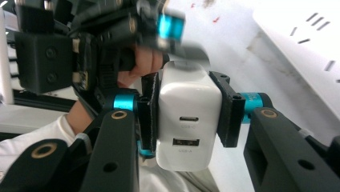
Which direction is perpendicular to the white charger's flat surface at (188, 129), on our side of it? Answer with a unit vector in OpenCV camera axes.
(-0.01, 0.33, -0.94)
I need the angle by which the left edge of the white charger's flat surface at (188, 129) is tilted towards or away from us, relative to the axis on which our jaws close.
1 degree away from us
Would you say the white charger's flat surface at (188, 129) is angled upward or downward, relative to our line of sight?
downward
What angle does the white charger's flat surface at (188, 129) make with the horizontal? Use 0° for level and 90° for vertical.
65 degrees
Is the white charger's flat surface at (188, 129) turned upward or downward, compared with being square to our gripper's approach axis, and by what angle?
2 degrees downward
